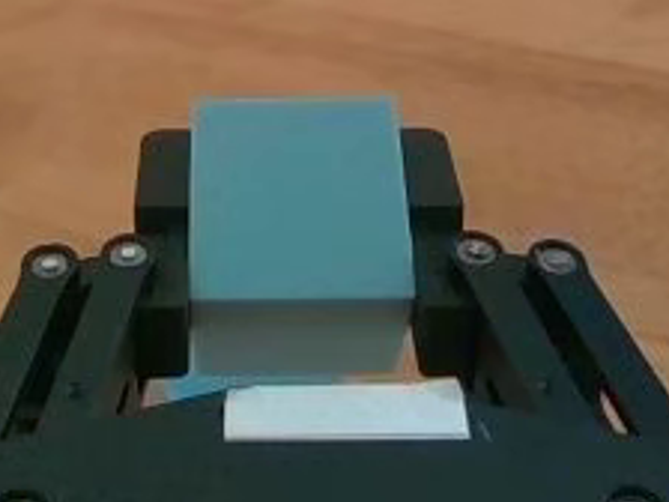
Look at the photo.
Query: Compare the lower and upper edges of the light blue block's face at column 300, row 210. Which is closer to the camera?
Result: The lower edge
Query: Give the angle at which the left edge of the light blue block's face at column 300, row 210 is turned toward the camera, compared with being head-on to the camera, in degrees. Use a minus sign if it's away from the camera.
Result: 1
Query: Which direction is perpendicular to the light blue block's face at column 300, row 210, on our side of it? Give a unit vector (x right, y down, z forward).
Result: x=0.04, y=-0.47, z=-0.88
